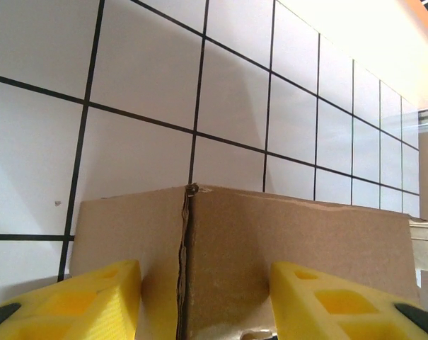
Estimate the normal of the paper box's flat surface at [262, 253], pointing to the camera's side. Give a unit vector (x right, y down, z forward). x=0.57, y=-0.16, z=-0.80
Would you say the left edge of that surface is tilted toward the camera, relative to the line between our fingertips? Yes.
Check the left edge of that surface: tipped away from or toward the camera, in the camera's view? Toward.
